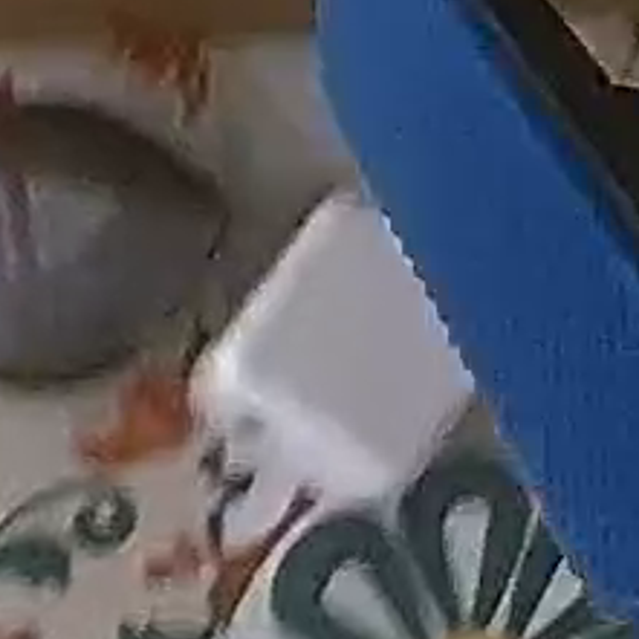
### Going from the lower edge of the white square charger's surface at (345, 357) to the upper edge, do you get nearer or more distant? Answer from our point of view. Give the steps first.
Normal (right, down, forward): (0.26, -0.22, -0.94)
Result: more distant

